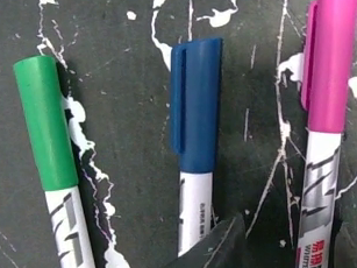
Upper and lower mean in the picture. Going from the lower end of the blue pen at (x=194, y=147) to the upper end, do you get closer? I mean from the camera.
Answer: yes
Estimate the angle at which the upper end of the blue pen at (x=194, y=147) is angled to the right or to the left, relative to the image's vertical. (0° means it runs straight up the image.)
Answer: 0 deg
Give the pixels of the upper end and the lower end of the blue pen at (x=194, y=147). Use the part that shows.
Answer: (x=194, y=37) and (x=195, y=255)
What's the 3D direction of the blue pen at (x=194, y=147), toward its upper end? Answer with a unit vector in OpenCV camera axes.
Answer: (0.00, -0.99, -0.16)
